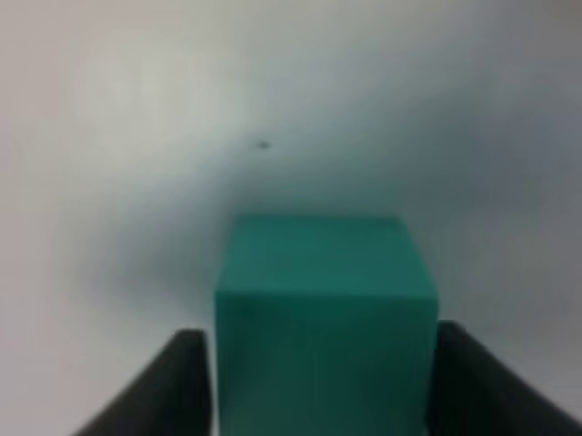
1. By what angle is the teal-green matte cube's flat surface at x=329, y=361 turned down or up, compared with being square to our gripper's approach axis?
3 degrees up
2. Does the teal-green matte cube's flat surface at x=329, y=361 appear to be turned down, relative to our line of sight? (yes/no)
Yes
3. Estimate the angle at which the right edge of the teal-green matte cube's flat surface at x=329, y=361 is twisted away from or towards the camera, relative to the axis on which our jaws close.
1 degree towards
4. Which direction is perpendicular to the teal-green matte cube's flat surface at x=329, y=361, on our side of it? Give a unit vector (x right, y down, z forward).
[0.02, 0.34, -0.94]
